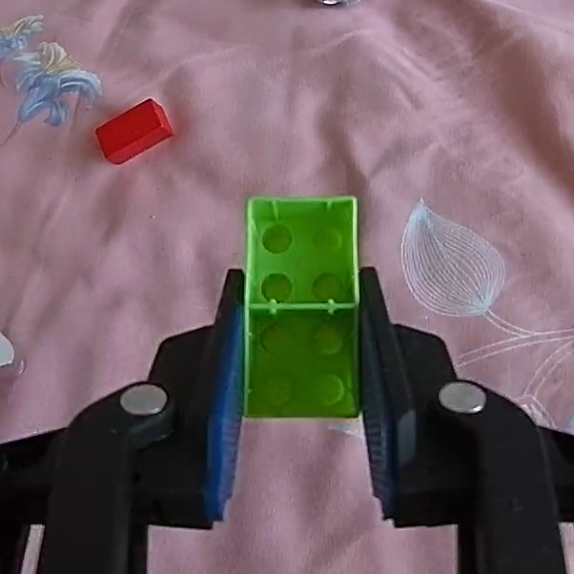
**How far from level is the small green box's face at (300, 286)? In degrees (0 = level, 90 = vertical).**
11°

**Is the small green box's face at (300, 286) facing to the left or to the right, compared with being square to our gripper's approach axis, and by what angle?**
to the left by 12°

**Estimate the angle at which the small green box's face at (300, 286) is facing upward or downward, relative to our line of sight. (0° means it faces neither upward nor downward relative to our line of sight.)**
upward by 5°

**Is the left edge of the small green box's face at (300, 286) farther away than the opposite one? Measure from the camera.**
yes

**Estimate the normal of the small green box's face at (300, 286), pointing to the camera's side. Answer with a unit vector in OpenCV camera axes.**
x=-0.20, y=-0.08, z=-0.98

